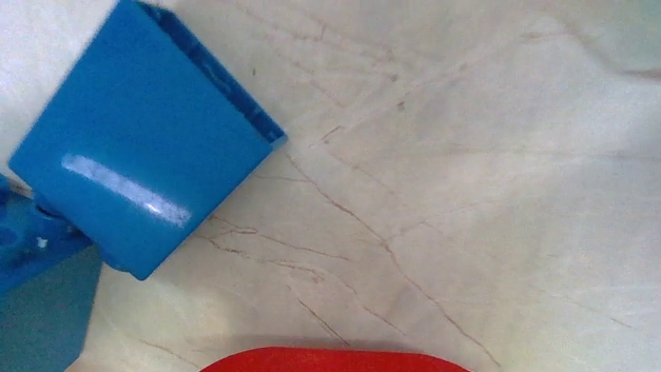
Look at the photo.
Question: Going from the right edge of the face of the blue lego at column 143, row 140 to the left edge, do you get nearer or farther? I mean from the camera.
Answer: Farther.

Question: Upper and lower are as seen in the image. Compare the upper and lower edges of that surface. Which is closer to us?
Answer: Upper.

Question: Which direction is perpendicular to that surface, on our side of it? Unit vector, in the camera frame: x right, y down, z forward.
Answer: (-0.10, 0.22, -0.97)

